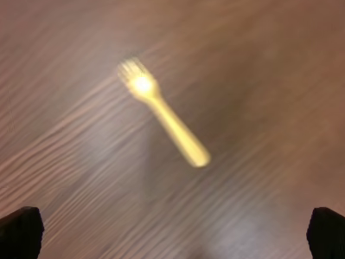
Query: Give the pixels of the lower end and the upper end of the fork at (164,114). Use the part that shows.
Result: (204,166) and (123,61)
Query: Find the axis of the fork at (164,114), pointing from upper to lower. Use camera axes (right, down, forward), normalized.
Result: [0.61, 0.79, 0.06]
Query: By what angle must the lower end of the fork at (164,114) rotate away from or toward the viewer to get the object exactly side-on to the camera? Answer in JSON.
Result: {"turn": "none", "degrees": 0}
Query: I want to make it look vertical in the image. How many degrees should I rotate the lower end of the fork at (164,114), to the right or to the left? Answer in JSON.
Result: {"turn": "left", "degrees": 37}
